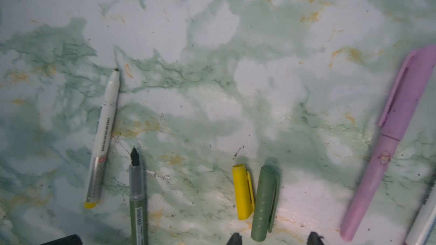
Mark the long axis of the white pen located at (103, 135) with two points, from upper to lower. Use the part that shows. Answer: (116, 68) and (88, 208)
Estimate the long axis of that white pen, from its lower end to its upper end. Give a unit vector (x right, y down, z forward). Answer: (0.31, -0.93, -0.20)
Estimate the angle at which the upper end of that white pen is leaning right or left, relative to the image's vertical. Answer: 11° right
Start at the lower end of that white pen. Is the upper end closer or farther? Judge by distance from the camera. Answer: closer
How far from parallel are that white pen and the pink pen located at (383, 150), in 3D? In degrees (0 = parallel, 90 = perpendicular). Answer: 4°
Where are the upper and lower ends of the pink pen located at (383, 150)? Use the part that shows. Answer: (428, 43) and (345, 241)
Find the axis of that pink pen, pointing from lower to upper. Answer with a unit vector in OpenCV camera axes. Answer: (0.24, -0.95, -0.19)
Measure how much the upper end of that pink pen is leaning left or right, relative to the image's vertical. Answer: 23° right
